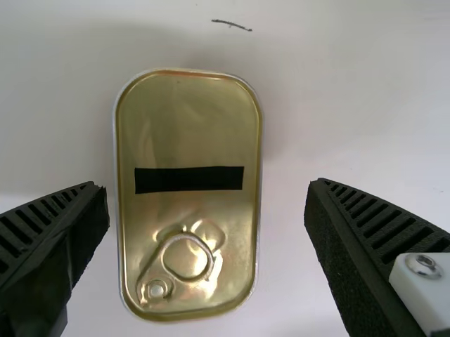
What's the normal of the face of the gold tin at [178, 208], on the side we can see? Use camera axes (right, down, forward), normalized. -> [0.21, 0.04, -0.98]
